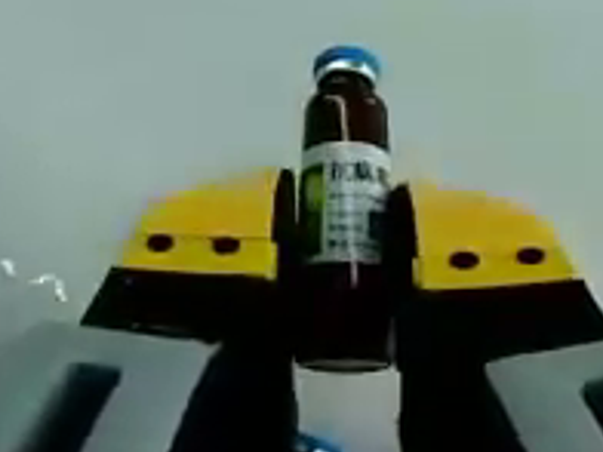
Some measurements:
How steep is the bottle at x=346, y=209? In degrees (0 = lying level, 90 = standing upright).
2 degrees
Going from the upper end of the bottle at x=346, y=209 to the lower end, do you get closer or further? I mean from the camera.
closer
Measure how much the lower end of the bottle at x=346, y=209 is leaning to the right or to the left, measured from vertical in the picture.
left by 2 degrees
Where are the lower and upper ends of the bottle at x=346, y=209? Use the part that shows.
x=342, y=369 and x=351, y=47
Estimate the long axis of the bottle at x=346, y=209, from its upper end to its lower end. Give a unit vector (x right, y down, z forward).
(-0.07, 0.90, -0.44)
